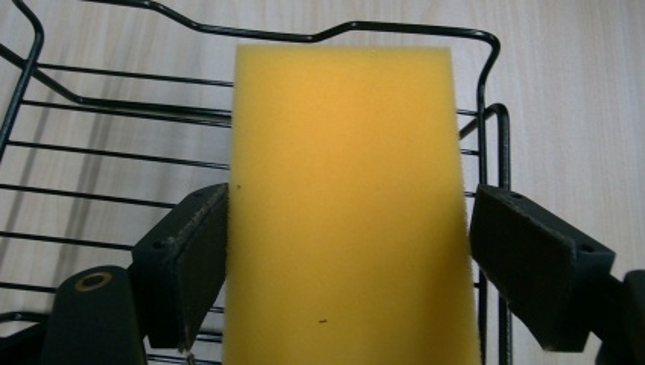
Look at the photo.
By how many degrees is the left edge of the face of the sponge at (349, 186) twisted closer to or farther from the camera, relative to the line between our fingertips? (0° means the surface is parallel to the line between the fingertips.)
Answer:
0 degrees.
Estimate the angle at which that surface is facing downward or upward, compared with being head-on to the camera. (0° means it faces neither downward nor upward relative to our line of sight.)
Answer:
11 degrees upward.
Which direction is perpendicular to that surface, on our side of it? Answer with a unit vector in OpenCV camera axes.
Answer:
x=0.01, y=-0.20, z=-0.98
